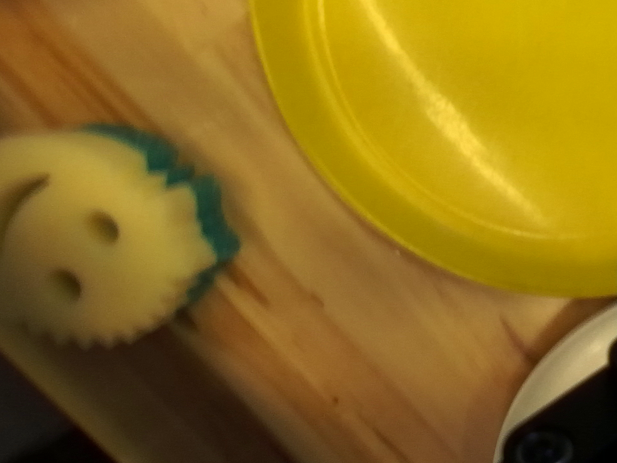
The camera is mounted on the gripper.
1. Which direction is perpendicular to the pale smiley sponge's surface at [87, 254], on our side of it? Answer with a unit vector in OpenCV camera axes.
[-0.42, 0.27, -0.87]
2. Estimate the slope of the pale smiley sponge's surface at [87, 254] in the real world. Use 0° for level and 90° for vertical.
1°
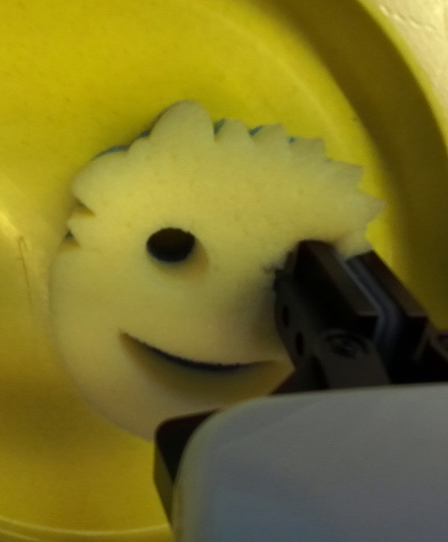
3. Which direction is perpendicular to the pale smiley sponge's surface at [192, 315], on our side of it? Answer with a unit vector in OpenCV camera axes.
[0.07, 0.33, -0.94]
